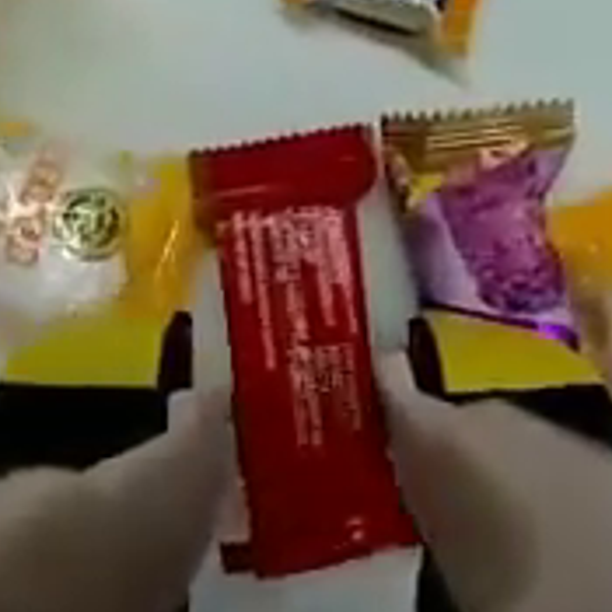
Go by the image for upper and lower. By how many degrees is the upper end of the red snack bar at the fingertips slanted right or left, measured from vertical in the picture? left by 9 degrees
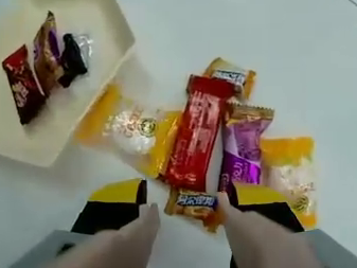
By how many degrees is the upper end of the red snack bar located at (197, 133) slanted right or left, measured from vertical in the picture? right by 16 degrees
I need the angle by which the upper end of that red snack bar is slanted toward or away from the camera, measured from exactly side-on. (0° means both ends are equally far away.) away by 14 degrees
